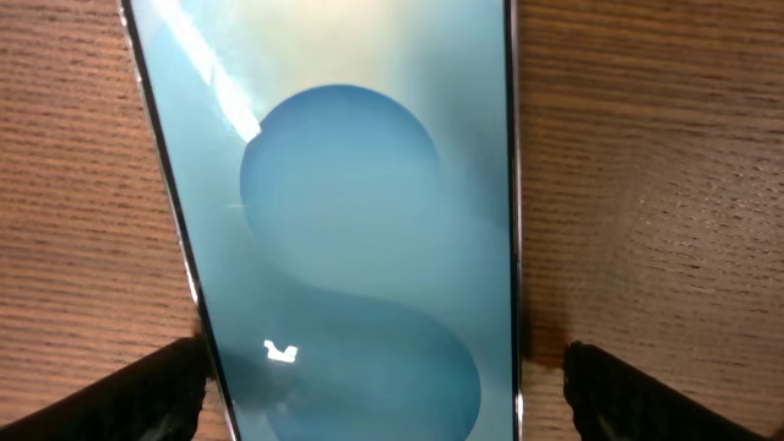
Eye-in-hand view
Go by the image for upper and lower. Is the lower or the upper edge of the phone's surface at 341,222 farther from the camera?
Lower
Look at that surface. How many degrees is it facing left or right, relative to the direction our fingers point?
2° right
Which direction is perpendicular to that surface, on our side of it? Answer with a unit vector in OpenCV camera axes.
x=0.03, y=0.25, z=-0.97
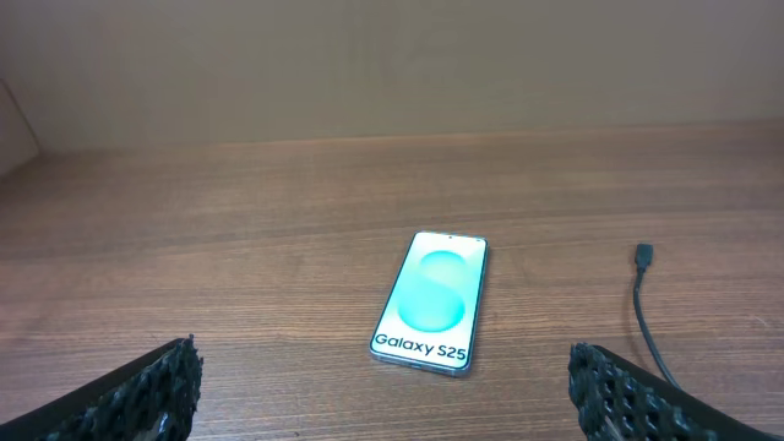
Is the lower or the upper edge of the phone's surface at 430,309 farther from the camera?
Upper
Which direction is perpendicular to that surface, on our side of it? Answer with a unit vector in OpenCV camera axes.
x=-0.05, y=-0.83, z=-0.56
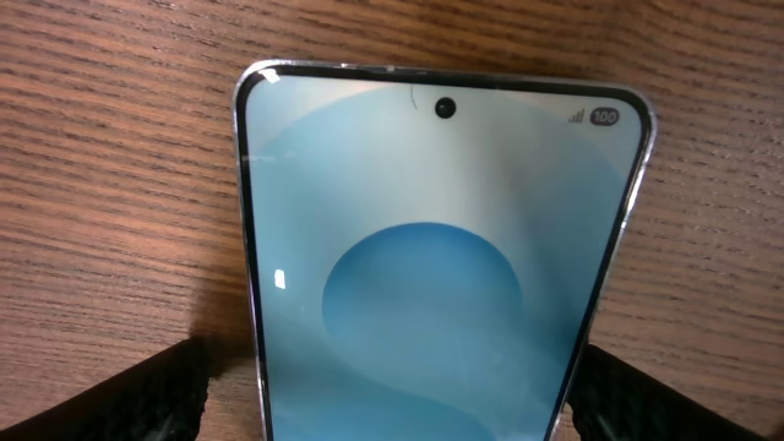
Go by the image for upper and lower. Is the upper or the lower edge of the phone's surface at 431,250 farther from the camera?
Lower
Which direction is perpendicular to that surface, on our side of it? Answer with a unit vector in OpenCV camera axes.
x=0.00, y=0.40, z=-0.92
